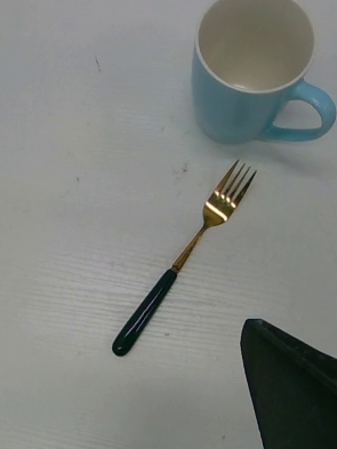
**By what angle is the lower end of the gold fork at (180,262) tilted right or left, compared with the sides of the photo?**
35 degrees left.

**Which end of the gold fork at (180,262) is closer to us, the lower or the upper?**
Lower.

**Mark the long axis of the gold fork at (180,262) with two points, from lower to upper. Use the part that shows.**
(115,353) and (248,166)

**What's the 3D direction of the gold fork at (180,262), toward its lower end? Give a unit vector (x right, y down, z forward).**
[-0.57, 0.78, -0.28]

